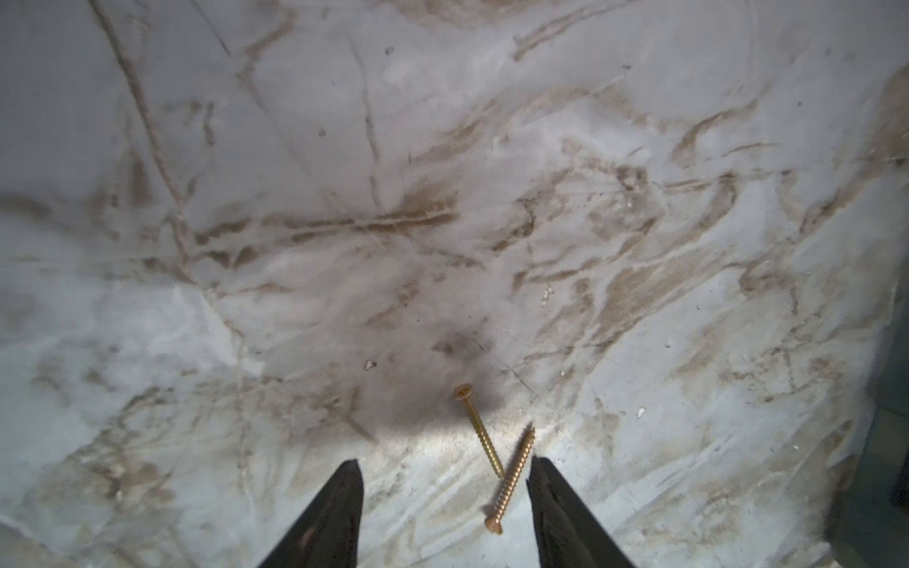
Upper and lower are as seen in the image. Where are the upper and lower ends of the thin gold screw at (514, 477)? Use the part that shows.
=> (534, 428) and (491, 531)
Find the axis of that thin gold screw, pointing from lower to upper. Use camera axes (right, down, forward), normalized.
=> (0.37, -0.93, -0.08)
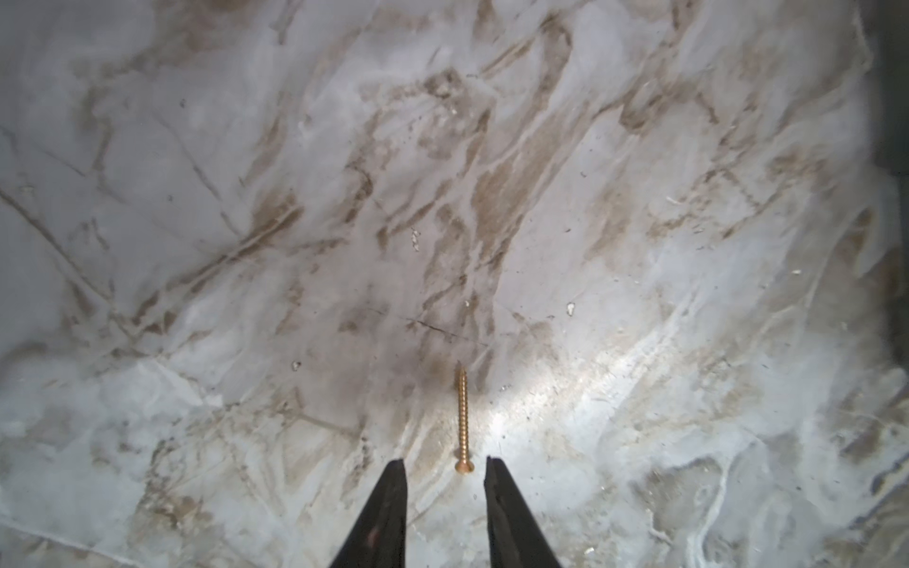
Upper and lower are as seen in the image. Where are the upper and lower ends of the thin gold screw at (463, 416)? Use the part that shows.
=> (461, 364) and (464, 473)
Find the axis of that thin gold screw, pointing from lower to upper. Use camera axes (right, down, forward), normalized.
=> (-0.03, -0.99, -0.14)
